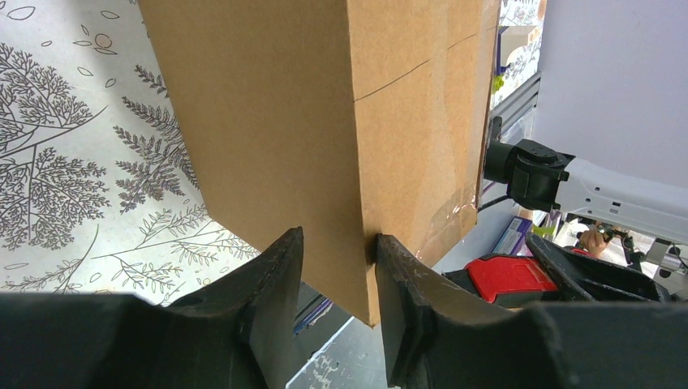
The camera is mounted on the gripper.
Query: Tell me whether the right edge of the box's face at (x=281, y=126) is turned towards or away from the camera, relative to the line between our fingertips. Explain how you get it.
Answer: Normal (right, down, forward): [-0.69, 0.41, -0.60]
Line between the fingertips: [1.00, 0.00, 0.00]
Result: Towards
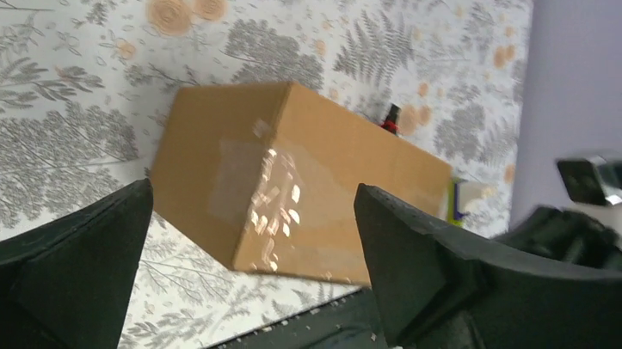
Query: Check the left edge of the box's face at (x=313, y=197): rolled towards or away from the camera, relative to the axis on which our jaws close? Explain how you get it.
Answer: Normal (right, down, forward): [0.66, 0.18, -0.73]
Line between the fingertips: [0.99, 0.00, 0.14]
Result: Towards
